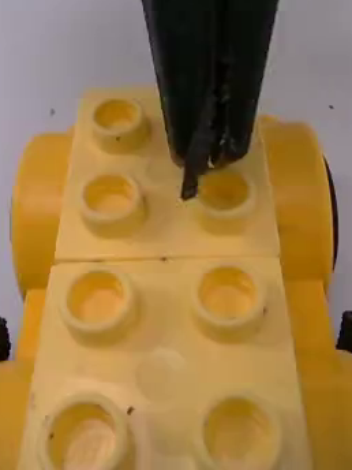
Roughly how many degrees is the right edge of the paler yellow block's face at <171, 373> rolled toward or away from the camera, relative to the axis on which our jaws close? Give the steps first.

Normal (right, down, forward): (-0.06, -0.56, -0.83)
Line between the fingertips: (1.00, -0.01, -0.02)
Result: Toward the camera by 3°

